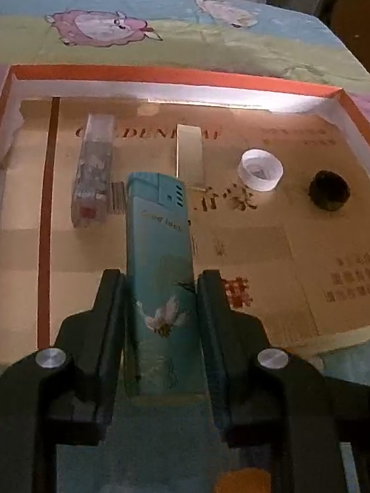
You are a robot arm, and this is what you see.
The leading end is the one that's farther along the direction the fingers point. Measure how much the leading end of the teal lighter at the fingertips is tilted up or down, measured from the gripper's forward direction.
up by 35°
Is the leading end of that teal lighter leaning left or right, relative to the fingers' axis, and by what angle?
left by 3°
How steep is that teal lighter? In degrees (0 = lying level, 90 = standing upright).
5°
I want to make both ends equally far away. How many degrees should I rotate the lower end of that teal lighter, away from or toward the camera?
turn it away from the camera by 26°
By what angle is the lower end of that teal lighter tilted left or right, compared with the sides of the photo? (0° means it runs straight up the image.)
right by 3°
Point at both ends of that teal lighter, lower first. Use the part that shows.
167,395 and 155,171
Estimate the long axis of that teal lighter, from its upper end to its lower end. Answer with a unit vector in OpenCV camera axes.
x=0.08, y=0.87, z=-0.49
